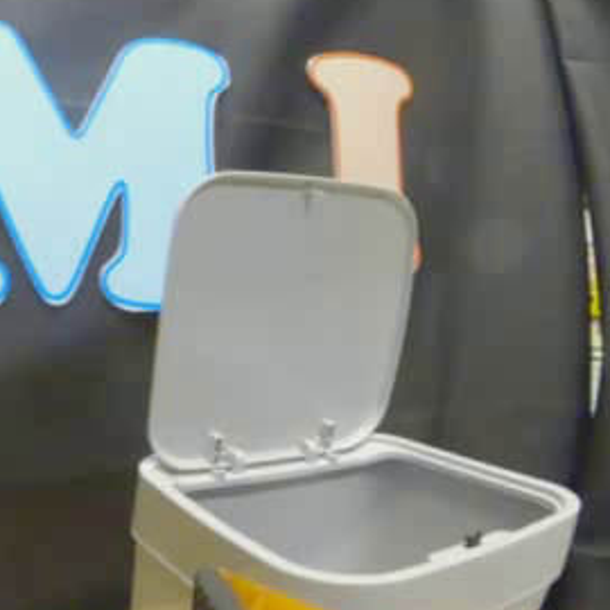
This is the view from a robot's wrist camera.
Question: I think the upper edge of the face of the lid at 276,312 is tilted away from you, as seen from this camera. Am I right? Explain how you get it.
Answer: Normal (right, down, forward): x=0.62, y=0.19, z=-0.76
Result: no

